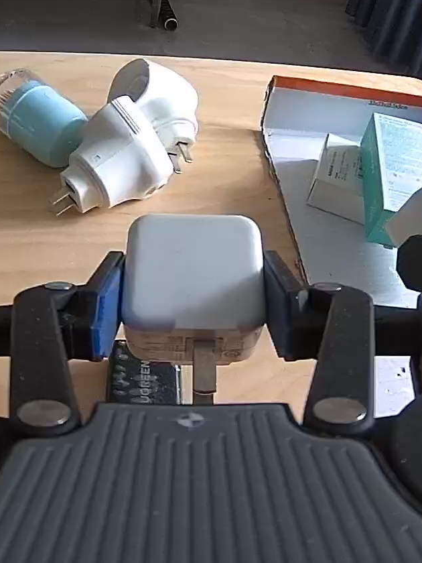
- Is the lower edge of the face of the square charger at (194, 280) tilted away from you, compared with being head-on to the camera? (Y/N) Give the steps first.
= Normal (right, down, forward): x=0.02, y=-0.52, z=-0.85
Result: N
